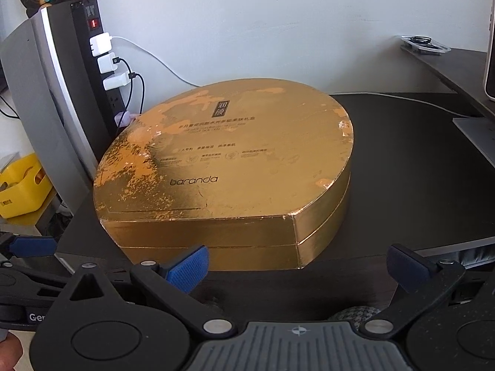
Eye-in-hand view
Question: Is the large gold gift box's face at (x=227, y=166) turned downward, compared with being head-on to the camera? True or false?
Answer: False

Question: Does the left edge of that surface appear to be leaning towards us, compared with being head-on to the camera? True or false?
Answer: False

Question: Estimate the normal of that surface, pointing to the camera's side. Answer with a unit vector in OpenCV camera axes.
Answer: x=-0.20, y=-0.70, z=-0.68

